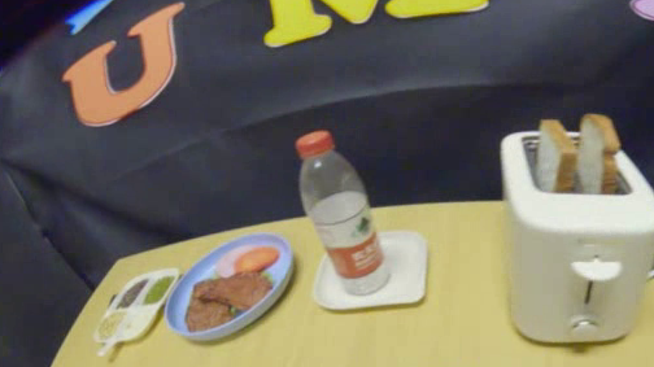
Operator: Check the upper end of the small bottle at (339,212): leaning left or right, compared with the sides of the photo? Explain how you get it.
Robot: Ends: upper (311,132); lower (371,293)
Result: left
